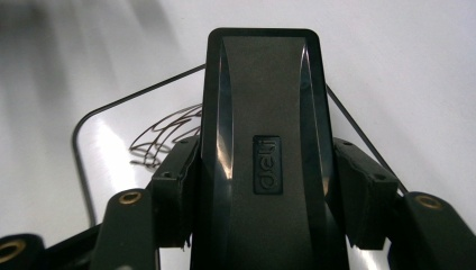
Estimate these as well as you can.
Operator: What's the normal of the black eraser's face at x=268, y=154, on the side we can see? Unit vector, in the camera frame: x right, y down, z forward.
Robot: [-0.03, -0.32, -0.95]
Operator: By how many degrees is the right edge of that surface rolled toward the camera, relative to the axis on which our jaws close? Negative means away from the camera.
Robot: 2
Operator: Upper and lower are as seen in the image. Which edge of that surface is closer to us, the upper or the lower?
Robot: The lower edge
